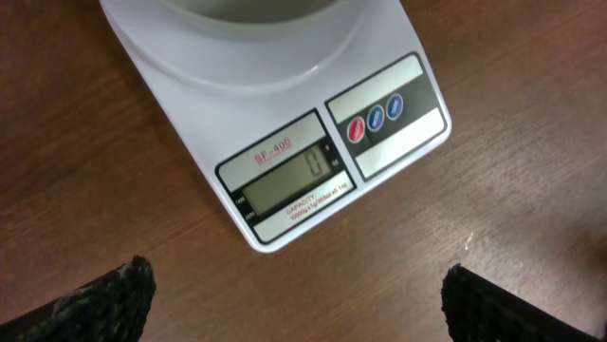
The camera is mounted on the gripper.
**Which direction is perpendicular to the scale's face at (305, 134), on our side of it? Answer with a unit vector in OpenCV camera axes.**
(0.23, 0.11, -0.97)

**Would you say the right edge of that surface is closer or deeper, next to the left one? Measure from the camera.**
Deeper

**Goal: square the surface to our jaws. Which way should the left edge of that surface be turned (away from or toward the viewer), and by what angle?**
Turn it 13° away from the viewer

